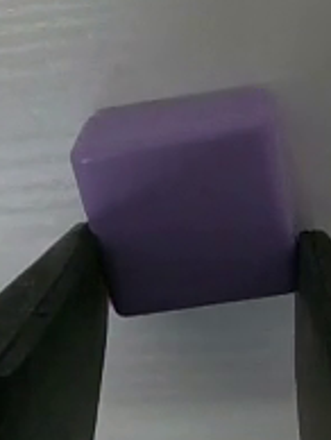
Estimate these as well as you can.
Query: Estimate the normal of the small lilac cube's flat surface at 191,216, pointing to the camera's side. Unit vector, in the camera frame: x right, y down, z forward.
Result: (-0.09, 0.47, -0.88)
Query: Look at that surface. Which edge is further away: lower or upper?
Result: Lower.
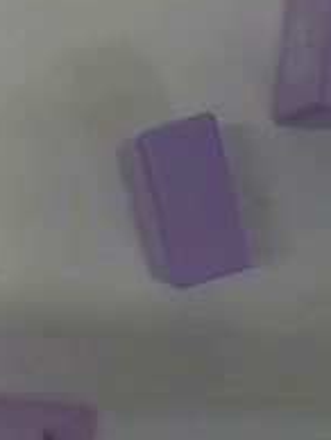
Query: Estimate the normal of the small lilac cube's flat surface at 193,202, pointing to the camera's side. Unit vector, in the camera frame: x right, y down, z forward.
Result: (0.16, 0.02, -0.99)
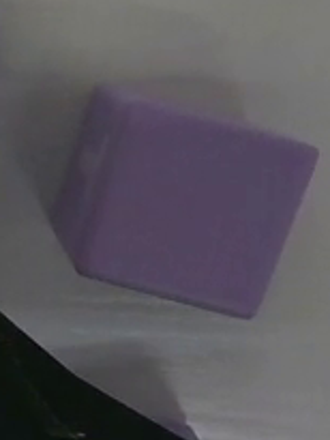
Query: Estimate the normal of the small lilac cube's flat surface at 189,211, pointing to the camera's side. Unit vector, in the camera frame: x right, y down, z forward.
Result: (0.19, 0.20, -0.96)
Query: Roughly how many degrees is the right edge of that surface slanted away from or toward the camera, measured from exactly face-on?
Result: Away by 13 degrees.
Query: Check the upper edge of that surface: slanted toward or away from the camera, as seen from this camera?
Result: Toward.
